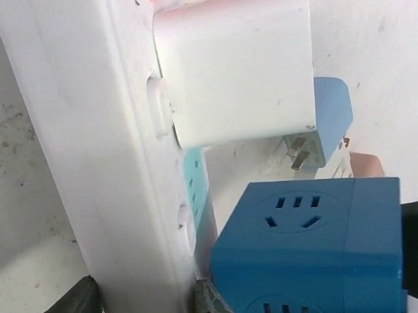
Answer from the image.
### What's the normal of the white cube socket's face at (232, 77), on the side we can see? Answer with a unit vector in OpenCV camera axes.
(0.03, 0.37, -0.93)

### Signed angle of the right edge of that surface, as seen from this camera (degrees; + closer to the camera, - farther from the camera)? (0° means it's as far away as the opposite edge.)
-5

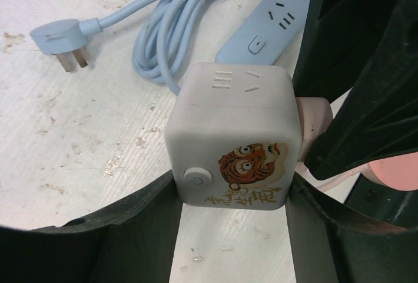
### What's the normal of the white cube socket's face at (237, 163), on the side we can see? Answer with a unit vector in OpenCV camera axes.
(-0.13, 0.62, -0.78)

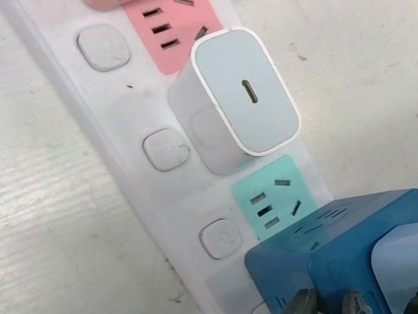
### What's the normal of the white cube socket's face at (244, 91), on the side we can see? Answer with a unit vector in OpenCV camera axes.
(0.17, -0.17, -0.97)

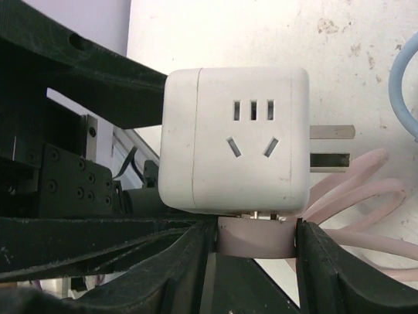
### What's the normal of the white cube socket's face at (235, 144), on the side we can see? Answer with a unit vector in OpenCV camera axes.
(-0.25, -0.22, -0.94)

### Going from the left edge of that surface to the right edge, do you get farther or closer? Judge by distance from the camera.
closer

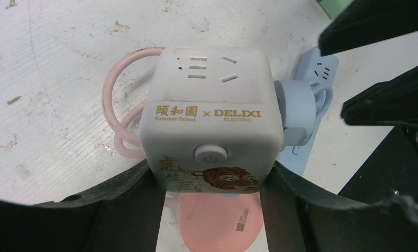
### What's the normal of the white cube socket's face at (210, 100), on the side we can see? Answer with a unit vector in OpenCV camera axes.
(-0.01, -0.58, -0.81)

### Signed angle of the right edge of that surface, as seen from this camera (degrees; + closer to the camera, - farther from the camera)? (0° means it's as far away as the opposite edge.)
0

